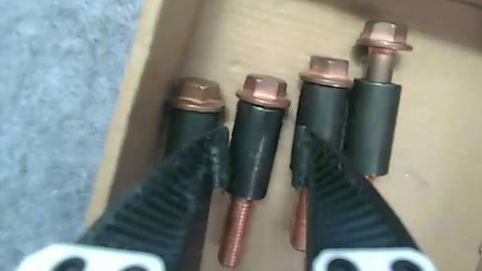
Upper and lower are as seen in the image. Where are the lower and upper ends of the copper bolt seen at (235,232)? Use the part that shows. (226,267) and (244,198)
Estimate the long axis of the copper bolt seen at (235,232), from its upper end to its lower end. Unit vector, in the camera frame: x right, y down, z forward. [-0.23, 0.93, 0.28]
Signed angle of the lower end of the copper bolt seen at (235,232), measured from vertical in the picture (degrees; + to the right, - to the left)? -14
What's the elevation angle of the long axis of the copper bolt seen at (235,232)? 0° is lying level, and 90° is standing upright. 3°
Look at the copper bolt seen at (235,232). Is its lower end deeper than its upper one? yes
